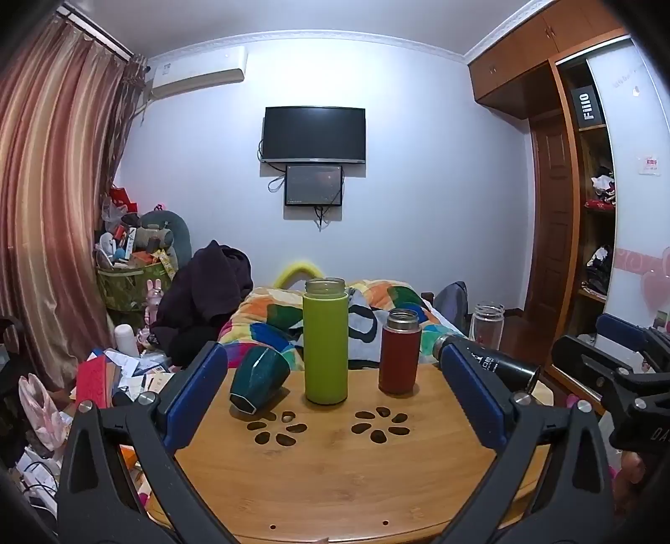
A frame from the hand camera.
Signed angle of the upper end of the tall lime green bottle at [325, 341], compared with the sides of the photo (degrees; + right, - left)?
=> 0
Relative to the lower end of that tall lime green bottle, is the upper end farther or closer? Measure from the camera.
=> Closer.
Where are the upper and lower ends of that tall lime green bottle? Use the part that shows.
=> [326, 278] and [326, 404]
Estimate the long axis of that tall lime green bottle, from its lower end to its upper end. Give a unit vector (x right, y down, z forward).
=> (0.01, -0.99, -0.11)
